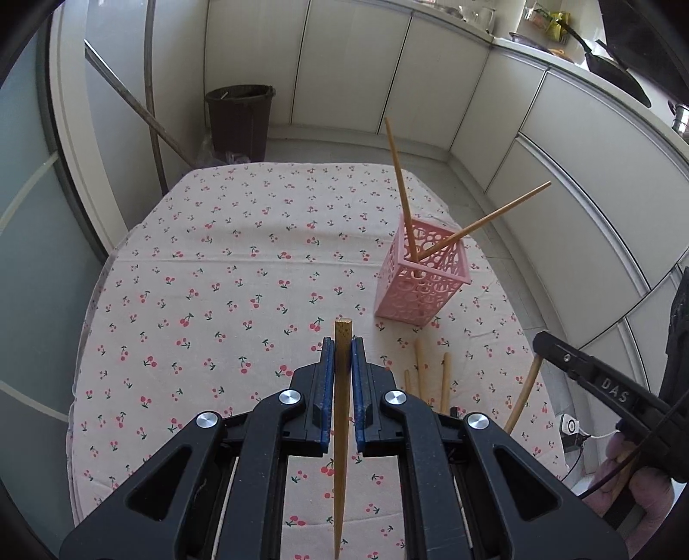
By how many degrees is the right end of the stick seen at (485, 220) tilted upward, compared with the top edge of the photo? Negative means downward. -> 30
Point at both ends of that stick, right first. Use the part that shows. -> (551, 182) and (417, 258)
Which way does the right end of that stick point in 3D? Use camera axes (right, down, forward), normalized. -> (0.65, -0.40, -0.64)
